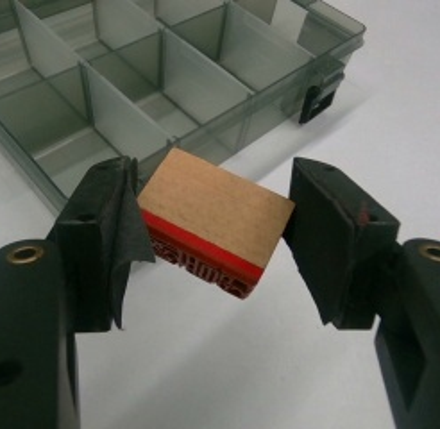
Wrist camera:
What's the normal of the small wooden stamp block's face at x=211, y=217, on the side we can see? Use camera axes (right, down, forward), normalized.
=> (0.13, -0.45, -0.88)
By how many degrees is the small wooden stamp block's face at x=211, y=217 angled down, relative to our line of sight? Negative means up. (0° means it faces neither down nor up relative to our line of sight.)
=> -27
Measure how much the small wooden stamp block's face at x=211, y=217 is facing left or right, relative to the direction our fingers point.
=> right by 5°
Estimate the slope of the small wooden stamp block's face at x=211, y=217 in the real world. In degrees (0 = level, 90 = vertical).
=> 6°
